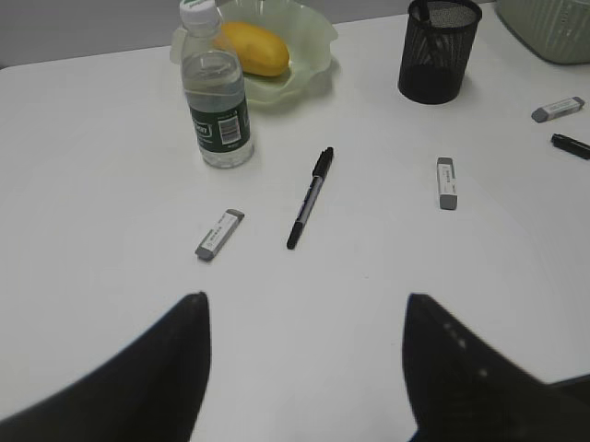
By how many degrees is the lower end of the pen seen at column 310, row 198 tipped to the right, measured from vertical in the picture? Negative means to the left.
-21

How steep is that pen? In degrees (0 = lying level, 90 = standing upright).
2 degrees.

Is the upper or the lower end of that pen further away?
Upper.

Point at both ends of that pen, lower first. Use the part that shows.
column 290, row 249 and column 330, row 147

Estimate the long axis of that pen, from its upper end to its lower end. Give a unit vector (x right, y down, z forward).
x=-0.31, y=0.76, z=-0.57

